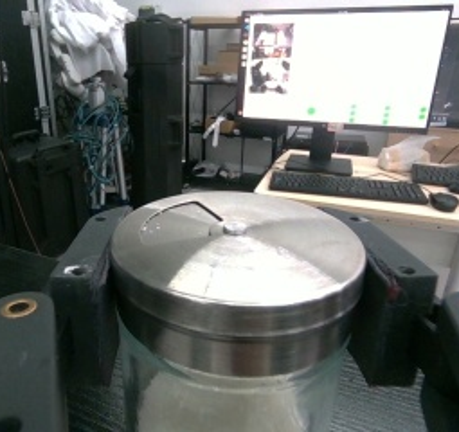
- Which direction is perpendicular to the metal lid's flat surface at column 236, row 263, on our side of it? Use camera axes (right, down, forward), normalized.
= [0.07, -0.89, -0.46]
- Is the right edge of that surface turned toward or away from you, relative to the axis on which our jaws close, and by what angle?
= 0 deg
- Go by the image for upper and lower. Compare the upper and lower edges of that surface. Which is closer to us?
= lower
